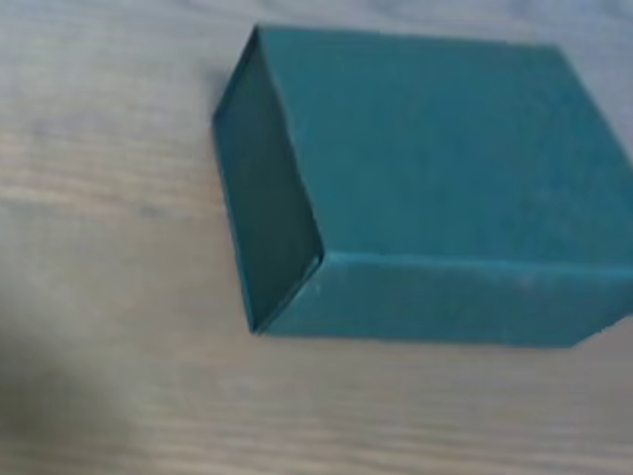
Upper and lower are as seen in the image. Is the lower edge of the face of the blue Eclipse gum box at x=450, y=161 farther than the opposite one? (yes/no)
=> No
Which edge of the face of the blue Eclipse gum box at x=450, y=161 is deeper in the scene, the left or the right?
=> Right
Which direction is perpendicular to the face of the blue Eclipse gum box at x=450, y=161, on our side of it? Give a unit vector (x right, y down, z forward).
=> x=0.43, y=-0.59, z=-0.69
